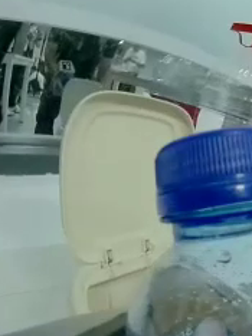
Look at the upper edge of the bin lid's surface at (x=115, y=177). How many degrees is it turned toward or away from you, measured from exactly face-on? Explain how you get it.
Normal (right, down, forward): (0.39, 0.26, -0.88)
Result: 18° toward
